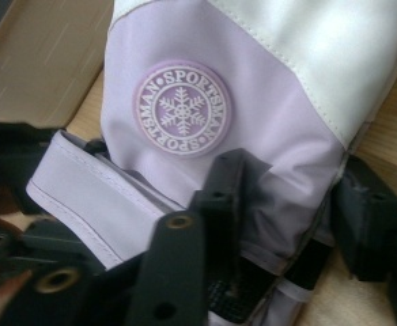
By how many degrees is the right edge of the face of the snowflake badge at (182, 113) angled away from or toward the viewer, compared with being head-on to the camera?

toward by 21°

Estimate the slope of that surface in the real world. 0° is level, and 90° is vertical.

42°

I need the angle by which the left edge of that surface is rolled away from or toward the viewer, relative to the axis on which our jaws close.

away by 7°

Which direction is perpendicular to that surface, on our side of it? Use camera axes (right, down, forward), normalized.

[-0.30, 0.24, -0.92]

